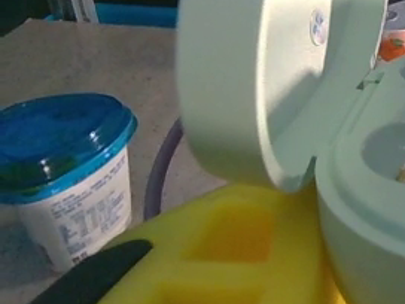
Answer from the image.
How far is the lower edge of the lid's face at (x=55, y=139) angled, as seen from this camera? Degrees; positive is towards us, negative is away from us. 43
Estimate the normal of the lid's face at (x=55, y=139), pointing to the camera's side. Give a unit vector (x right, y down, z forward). (-0.06, -0.65, -0.76)
